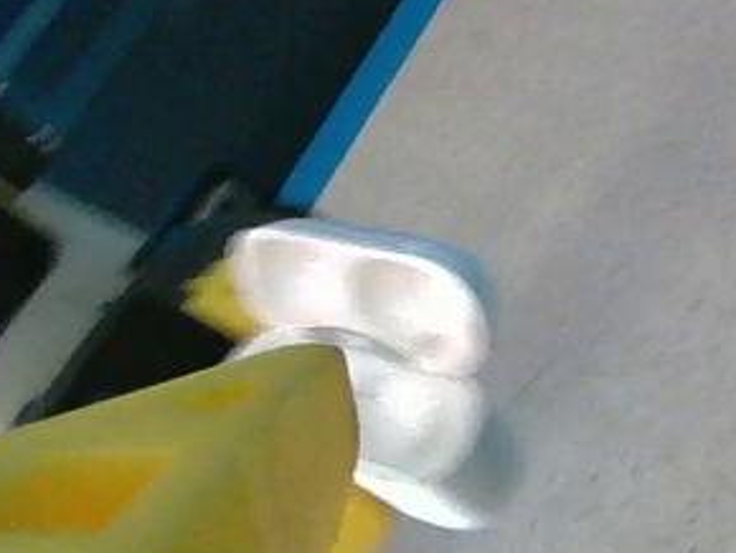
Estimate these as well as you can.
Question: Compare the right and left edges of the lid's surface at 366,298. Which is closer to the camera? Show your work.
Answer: Normal (right, down, forward): (-0.67, 0.36, -0.65)
Result: The right edge

